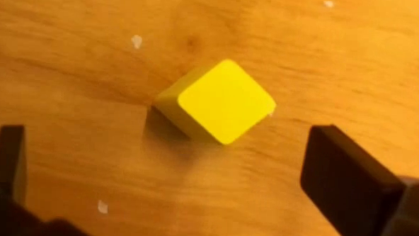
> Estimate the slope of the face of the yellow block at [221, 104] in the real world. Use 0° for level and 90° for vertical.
3°.
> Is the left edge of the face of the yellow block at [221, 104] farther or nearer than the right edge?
Nearer.
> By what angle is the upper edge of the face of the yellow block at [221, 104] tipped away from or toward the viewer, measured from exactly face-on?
4° away.
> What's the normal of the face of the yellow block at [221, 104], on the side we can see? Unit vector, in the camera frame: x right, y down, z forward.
[0.38, -0.04, -0.93]
